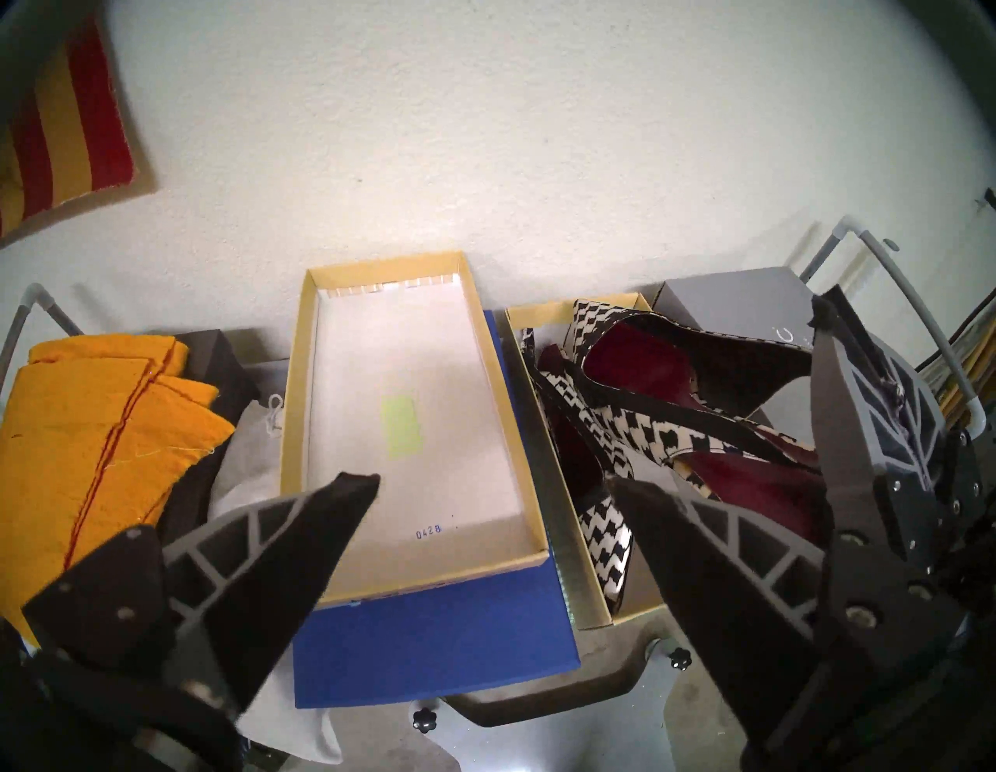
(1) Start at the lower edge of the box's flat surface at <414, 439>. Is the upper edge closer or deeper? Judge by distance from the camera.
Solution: deeper
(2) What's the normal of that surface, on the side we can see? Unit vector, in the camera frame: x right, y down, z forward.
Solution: (0.01, -0.57, -0.82)
